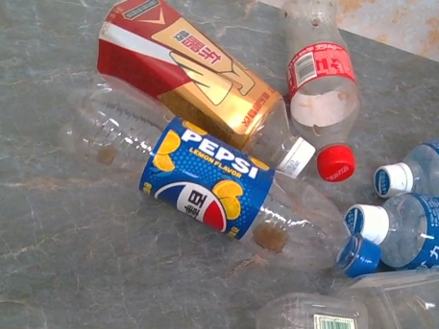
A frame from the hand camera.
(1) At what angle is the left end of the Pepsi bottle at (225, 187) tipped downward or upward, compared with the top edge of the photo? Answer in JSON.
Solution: {"direction": "up", "degrees": 30}
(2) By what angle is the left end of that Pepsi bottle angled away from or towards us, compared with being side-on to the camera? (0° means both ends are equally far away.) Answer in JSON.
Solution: {"direction": "towards", "degrees": 5}
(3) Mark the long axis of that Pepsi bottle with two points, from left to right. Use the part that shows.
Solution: (71, 97) and (372, 273)
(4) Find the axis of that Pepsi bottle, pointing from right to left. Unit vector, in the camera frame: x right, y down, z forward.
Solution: x=-0.86, y=-0.50, z=-0.03
